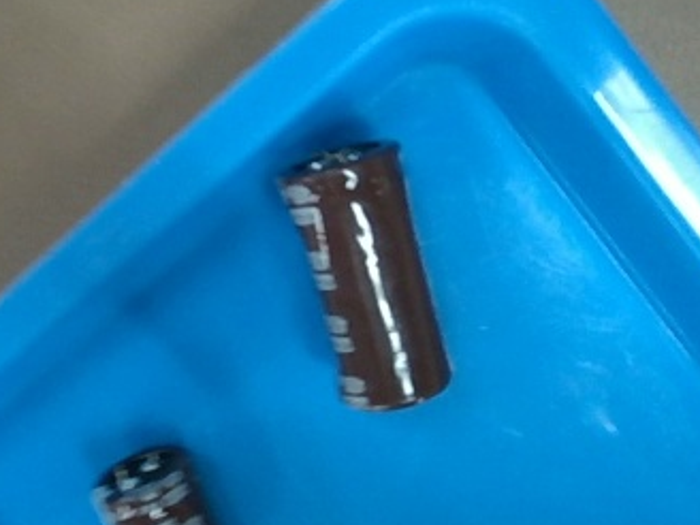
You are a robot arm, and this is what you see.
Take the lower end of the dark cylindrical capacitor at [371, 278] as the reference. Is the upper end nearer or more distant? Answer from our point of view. Nearer.
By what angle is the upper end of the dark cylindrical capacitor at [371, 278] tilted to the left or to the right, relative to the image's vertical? Left by 16 degrees.
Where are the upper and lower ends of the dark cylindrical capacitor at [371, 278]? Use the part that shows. [334, 151] and [407, 405]
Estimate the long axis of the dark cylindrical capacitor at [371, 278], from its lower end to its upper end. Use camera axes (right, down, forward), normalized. [-0.27, -0.94, -0.22]
